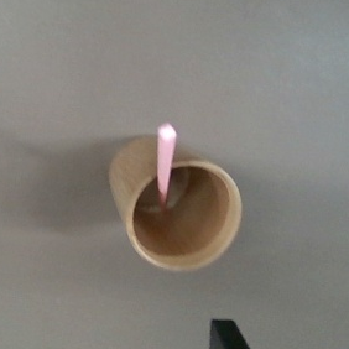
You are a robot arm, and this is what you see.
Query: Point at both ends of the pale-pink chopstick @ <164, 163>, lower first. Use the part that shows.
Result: <161, 203> and <168, 123>
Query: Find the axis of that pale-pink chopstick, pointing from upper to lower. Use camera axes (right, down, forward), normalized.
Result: x=-0.04, y=0.28, z=0.96
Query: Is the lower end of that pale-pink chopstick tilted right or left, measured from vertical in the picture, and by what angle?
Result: left by 5°
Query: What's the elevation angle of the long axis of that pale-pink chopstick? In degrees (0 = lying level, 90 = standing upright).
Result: 59°
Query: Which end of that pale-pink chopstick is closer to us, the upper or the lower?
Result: upper
